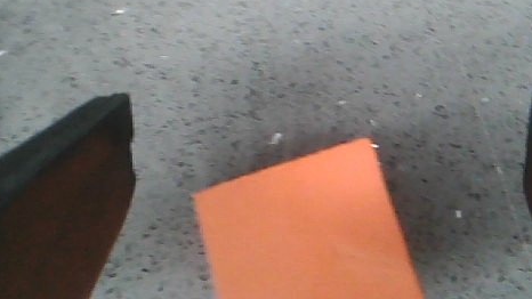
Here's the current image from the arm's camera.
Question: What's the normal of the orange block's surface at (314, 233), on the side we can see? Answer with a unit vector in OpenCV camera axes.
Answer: [0.03, -0.22, -0.98]

